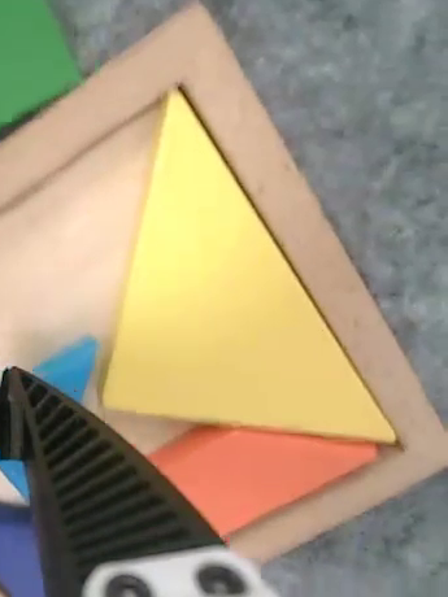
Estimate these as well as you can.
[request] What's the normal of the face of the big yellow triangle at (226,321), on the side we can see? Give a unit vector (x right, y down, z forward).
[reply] [0.29, 0.32, -0.90]
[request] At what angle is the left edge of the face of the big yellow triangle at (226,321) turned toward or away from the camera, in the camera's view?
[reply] Toward the camera by 18°.
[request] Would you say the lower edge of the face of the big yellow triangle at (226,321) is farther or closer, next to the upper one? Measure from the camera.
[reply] Farther.
